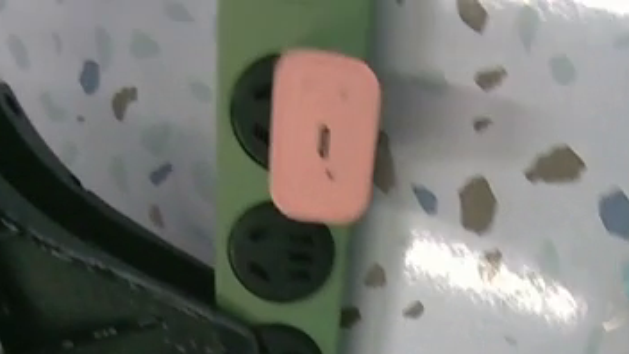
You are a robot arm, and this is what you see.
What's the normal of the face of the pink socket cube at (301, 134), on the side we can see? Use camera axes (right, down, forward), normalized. (-0.04, 0.14, -0.99)
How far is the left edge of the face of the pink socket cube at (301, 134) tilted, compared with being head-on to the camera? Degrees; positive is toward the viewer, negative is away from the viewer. -3
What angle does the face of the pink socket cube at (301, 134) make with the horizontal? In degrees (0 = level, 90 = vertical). 35°
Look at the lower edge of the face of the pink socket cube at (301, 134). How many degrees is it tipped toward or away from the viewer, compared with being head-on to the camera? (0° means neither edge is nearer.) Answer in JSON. {"direction": "away", "degrees": 5}
